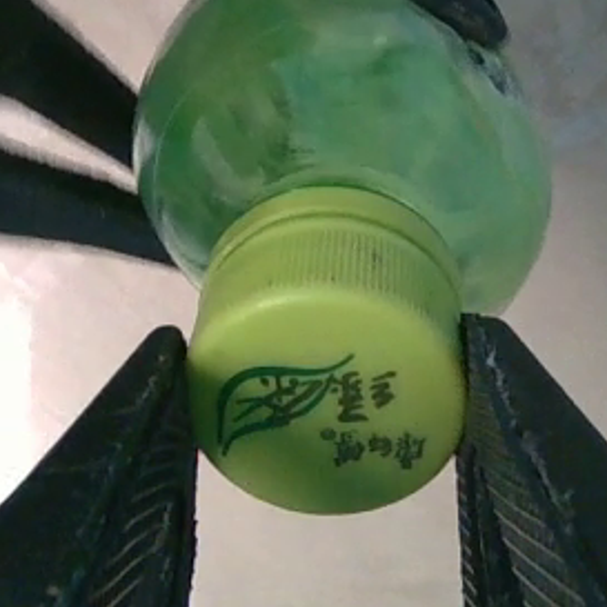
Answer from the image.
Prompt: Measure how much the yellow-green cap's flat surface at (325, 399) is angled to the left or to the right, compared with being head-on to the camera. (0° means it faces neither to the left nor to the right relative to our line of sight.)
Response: to the left by 3°

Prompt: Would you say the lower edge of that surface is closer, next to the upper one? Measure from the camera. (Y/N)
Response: N

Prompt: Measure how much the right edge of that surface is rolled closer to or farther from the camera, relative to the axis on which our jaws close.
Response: closer to the camera by 2°

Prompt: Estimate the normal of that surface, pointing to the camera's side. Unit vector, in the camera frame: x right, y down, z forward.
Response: [-0.06, 0.51, -0.86]

